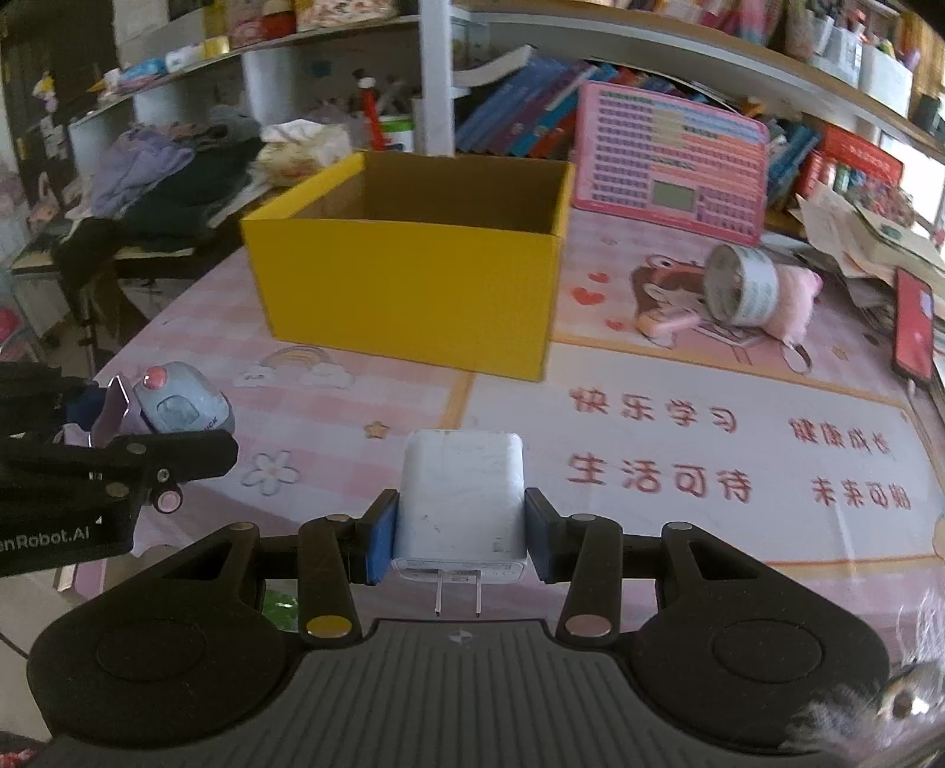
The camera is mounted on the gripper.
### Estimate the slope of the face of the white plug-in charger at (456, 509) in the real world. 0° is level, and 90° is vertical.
8°.

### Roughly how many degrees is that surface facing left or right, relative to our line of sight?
0°.

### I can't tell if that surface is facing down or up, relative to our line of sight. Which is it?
Up.

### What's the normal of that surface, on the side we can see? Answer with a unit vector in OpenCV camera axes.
[0.03, -0.63, -0.78]

